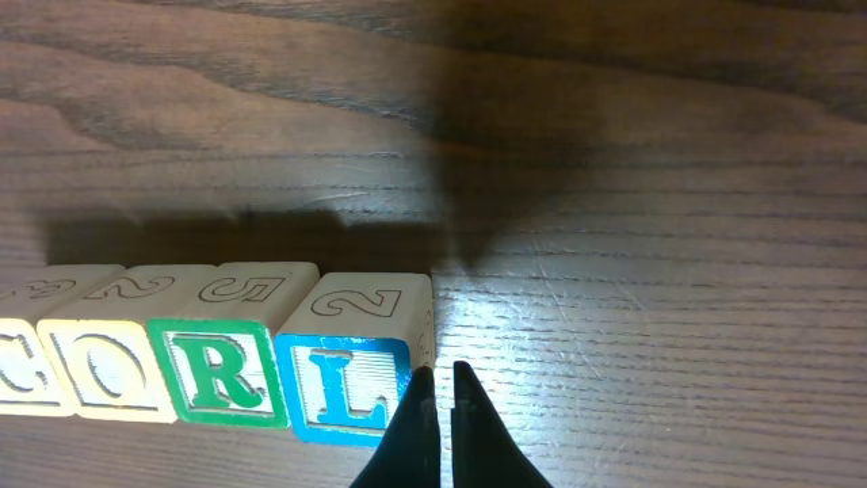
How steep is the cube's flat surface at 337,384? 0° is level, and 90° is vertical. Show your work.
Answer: Normal (right, down, forward): [-0.14, 0.32, -0.94]
Up: [-0.14, 0.37, -0.92]
Result: 3 deg
